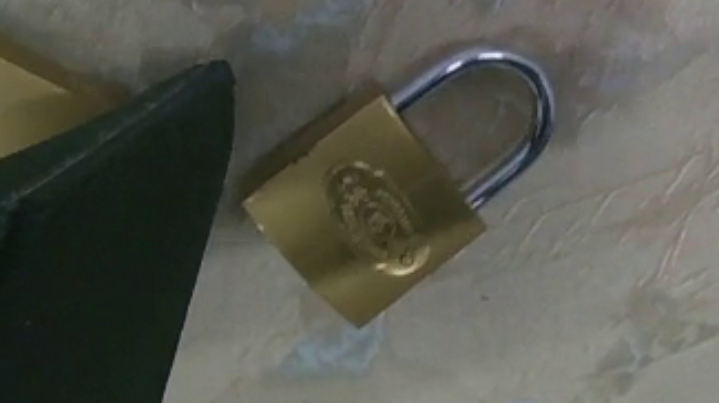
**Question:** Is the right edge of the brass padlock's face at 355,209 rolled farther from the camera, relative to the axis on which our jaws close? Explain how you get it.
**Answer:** Normal (right, down, forward): x=0.19, y=0.38, z=-0.90
Line between the fingertips: x=0.99, y=0.03, z=-0.16
Result: Yep

